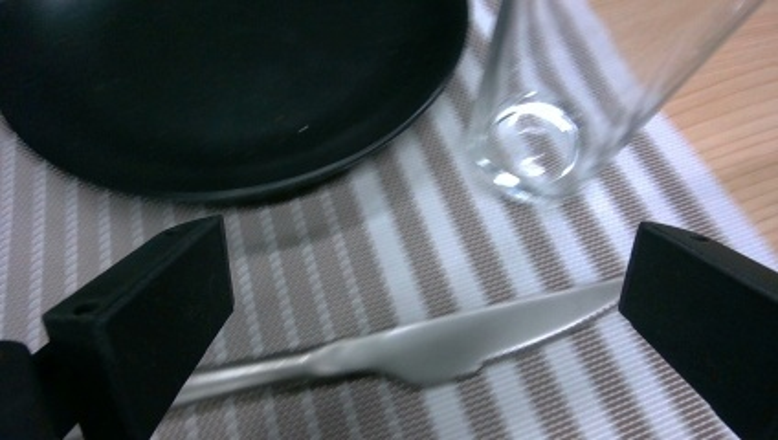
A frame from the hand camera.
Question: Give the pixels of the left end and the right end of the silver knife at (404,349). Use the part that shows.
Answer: (173,393) and (630,303)

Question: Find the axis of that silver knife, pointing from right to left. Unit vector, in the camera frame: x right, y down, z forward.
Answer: (-0.98, 0.16, -0.10)

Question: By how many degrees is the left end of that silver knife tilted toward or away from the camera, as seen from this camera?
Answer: Toward by 6 deg.

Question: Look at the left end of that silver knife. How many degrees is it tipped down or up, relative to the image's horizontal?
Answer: Down by 11 deg.

